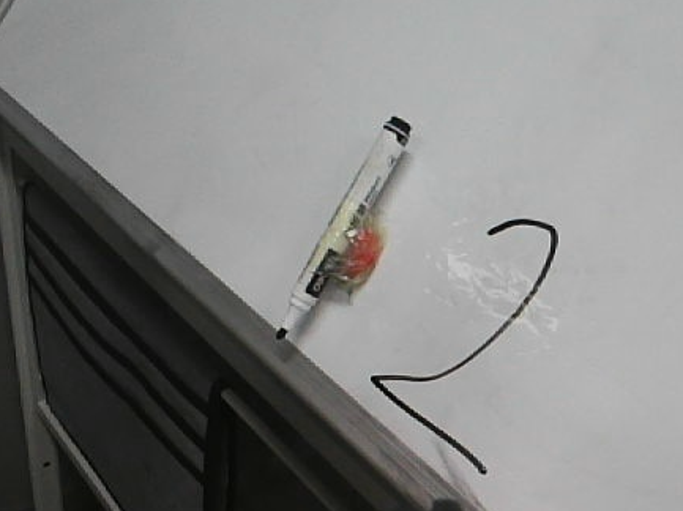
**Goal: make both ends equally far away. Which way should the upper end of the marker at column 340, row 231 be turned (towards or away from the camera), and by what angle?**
turn it towards the camera by 1°

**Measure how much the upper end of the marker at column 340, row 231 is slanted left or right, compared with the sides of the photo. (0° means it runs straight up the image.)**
right by 30°

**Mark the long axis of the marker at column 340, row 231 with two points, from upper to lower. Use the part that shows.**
column 404, row 120 and column 278, row 339

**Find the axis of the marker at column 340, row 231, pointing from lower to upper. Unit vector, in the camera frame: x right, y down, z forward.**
x=0.50, y=-0.86, z=-0.01

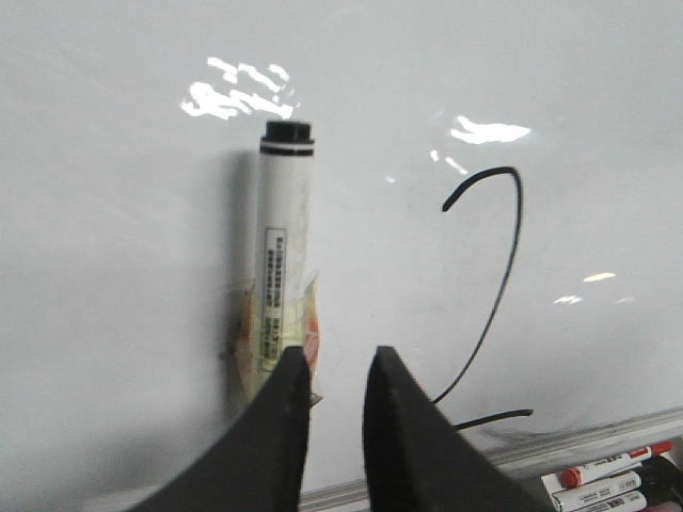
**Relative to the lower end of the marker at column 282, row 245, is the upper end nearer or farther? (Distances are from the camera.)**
nearer

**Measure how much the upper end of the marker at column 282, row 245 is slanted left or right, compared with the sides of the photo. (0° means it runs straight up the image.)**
right by 1°

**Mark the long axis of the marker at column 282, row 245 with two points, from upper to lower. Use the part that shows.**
column 283, row 120 and column 279, row 371

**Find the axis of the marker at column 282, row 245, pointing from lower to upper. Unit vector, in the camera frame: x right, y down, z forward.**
x=0.05, y=-0.95, z=-0.31

